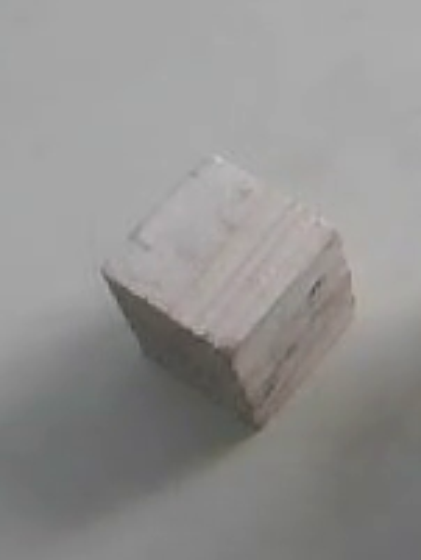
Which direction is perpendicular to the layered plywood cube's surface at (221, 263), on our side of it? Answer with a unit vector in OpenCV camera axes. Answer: x=-0.19, y=-0.52, z=-0.83
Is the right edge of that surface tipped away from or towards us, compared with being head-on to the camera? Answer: Towards.
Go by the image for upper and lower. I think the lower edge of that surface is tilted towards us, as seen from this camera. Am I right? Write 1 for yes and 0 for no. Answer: 1
